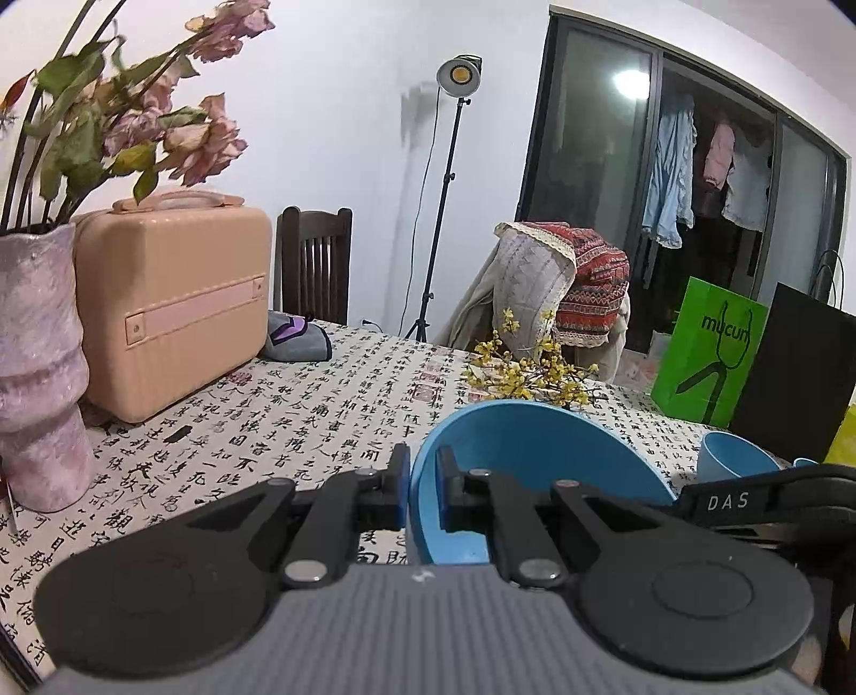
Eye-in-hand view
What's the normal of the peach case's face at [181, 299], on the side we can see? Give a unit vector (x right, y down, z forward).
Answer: (0.96, 0.22, -0.16)
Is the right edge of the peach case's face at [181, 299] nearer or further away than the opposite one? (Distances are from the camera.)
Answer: Further away.
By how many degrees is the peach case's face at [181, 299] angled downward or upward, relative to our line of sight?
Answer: 13 deg downward.
